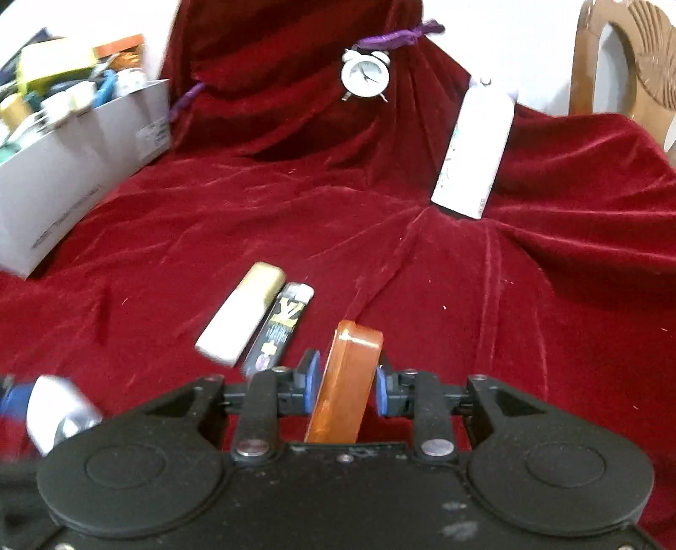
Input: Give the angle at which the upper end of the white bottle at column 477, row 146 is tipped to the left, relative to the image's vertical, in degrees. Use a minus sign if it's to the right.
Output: -16
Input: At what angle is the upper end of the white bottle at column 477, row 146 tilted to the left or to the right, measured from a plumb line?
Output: left by 4 degrees
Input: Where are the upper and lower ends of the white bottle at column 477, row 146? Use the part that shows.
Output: column 494, row 80 and column 457, row 212
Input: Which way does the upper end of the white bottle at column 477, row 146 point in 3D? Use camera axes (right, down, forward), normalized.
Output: (0.27, -0.91, -0.31)
